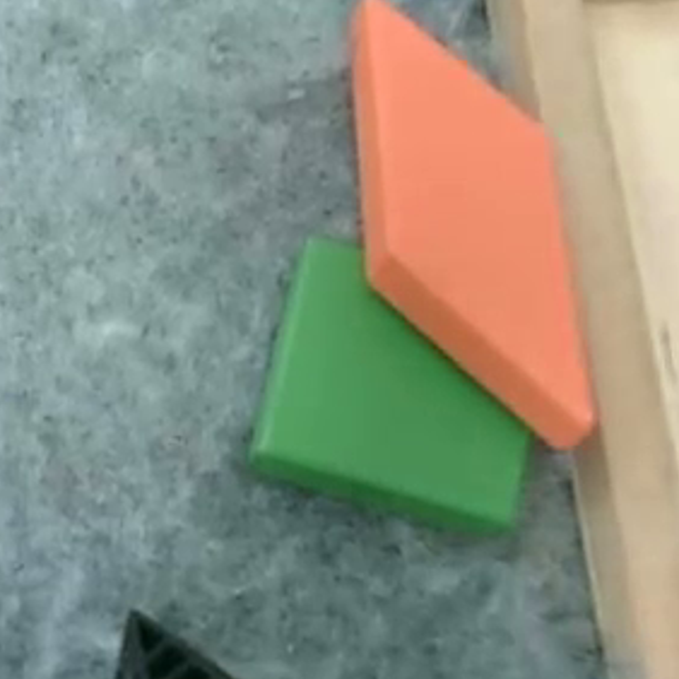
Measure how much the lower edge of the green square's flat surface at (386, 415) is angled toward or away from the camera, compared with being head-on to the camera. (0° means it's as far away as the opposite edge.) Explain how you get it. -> Normal (right, down, forward): (0.24, -0.38, -0.89)
Result: 19° toward the camera.
